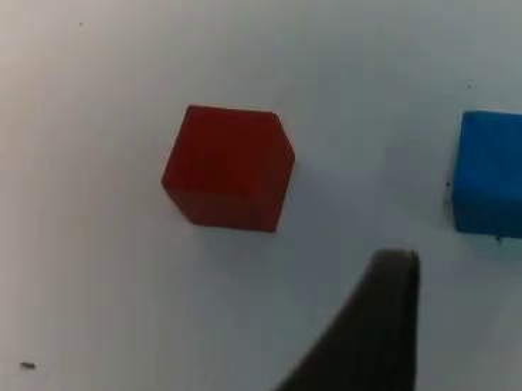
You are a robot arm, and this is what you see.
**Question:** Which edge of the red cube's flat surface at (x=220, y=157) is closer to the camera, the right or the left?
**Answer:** the right edge

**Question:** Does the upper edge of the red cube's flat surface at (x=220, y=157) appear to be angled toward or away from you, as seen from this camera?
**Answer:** away from me

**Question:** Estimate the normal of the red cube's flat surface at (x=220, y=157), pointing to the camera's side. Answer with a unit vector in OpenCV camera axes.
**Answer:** [-0.24, -0.43, -0.87]

